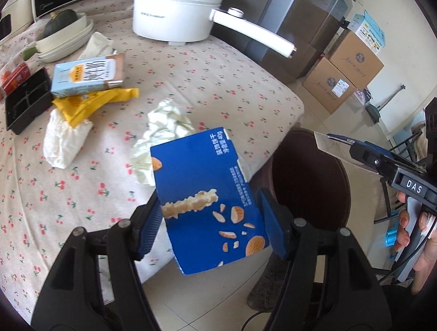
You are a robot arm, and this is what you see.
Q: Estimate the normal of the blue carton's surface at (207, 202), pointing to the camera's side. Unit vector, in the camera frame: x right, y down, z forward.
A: (0.09, -0.30, -0.95)
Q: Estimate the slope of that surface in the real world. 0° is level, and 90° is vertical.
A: 14 degrees
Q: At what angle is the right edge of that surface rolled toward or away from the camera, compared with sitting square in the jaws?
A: 2 degrees away from the camera
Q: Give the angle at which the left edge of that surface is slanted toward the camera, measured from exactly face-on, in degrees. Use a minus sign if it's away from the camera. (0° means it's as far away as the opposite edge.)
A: 2
